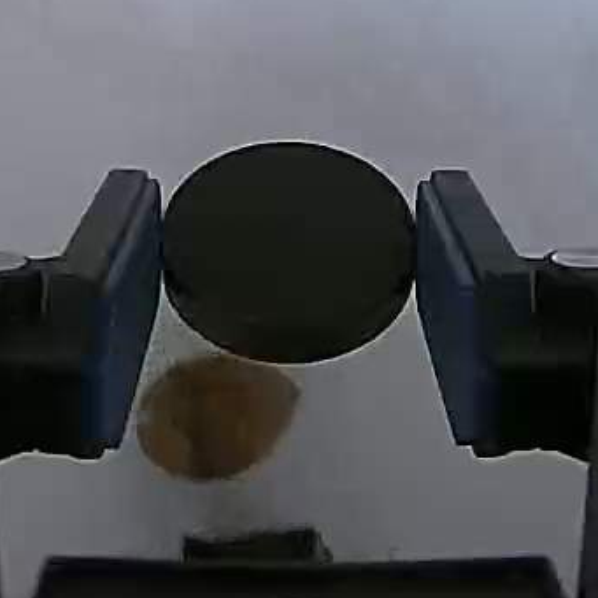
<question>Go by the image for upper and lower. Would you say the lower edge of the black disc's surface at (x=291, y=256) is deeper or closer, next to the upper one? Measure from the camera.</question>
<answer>Closer.</answer>
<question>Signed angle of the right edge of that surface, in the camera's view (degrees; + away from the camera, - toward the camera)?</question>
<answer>-1</answer>
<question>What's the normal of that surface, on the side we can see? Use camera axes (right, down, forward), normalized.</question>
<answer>(-0.01, -0.41, -0.91)</answer>
